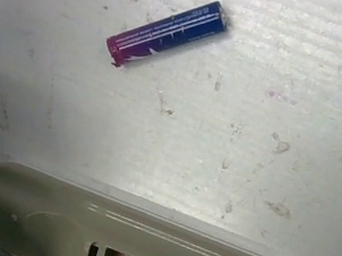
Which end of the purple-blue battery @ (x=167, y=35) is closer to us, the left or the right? The right end
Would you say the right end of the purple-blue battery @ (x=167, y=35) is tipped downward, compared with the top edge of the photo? No
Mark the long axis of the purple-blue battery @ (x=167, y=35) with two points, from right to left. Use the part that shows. (x=226, y=21) and (x=108, y=49)
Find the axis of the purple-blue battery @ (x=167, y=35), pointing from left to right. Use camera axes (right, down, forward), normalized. [0.95, -0.19, -0.26]
